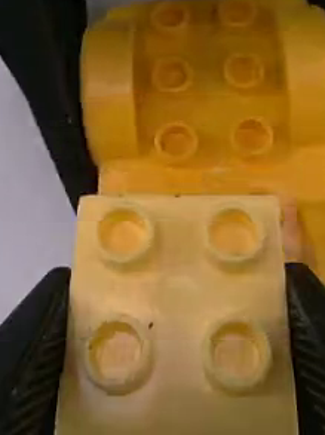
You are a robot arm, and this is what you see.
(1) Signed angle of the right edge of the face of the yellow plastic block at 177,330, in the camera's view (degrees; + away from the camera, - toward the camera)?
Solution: -2
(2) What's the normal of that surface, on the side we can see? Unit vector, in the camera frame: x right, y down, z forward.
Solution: (-0.05, -0.31, -0.95)
